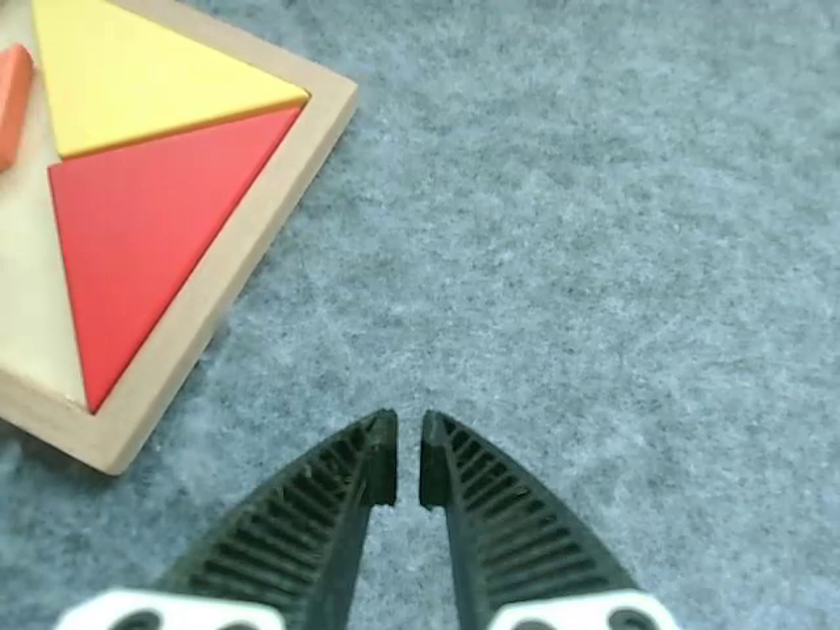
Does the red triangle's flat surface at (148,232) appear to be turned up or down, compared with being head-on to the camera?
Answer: Up.
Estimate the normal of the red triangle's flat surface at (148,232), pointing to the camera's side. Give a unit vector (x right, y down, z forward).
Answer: (0.05, -0.30, -0.95)
